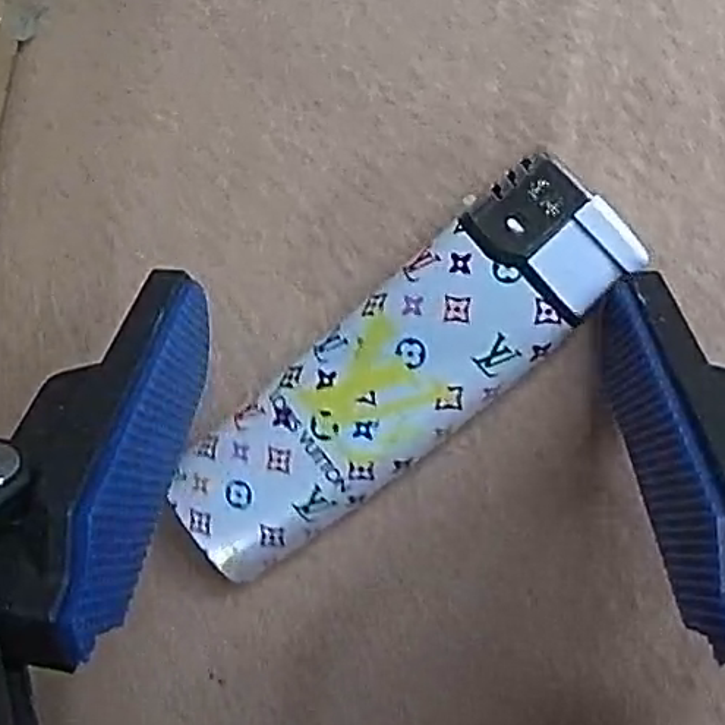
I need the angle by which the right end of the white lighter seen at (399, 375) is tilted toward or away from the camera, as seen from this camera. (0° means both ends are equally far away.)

toward the camera by 15 deg

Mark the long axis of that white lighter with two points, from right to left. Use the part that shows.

(600, 195) and (190, 543)

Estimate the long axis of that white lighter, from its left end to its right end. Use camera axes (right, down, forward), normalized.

x=0.73, y=-0.64, z=-0.26

